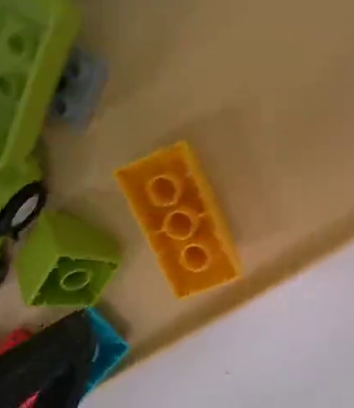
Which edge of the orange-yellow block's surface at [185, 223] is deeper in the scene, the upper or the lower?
The lower edge.
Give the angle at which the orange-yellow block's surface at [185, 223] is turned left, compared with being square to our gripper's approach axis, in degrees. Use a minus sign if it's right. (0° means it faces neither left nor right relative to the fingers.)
1
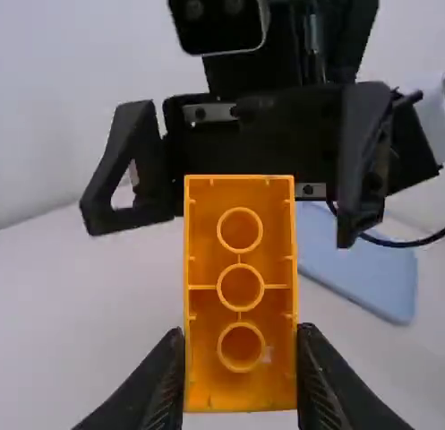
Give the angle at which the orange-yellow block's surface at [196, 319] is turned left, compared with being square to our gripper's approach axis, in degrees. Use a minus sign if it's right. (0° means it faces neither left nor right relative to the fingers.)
0
